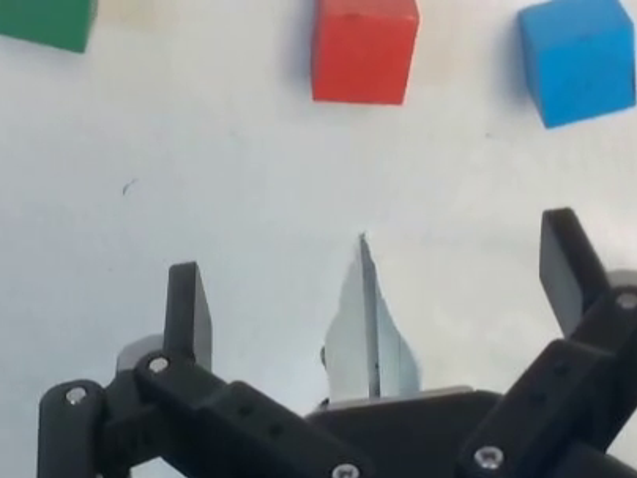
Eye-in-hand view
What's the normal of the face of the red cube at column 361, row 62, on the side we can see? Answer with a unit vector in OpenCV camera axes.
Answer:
x=0.04, y=0.57, z=-0.82
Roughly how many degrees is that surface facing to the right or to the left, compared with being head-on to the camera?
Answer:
To the right by 5°
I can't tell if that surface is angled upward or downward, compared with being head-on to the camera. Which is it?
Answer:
Downward
